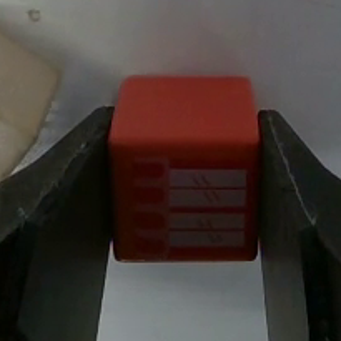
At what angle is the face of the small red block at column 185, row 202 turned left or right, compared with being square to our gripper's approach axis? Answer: right by 2 degrees
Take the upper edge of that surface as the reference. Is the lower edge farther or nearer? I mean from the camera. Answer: farther
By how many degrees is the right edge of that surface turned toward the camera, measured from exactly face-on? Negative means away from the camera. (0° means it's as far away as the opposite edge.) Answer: 1
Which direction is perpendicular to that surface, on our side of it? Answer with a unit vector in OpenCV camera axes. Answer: x=-0.03, y=0.47, z=-0.88
